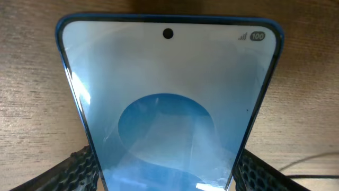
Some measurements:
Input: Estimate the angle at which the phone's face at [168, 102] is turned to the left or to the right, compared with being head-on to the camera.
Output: 2 deg left
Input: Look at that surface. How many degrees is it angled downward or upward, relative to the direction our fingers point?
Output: 5 deg down
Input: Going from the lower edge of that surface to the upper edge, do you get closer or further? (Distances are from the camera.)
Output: closer
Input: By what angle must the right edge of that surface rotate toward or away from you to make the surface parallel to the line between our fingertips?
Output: turn it 1 deg away from me
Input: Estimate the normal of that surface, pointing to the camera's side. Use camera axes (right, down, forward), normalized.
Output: x=-0.02, y=0.51, z=-0.86
